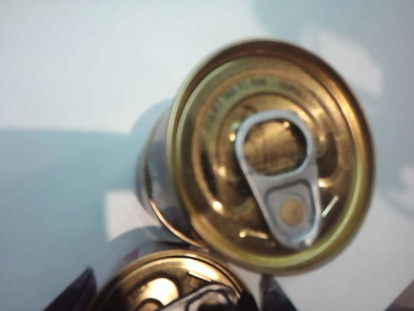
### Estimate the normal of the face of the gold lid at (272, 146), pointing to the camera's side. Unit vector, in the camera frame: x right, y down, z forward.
[0.28, -0.17, -0.94]

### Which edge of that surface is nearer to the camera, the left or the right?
Left

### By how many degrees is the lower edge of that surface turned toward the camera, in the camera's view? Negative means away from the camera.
12

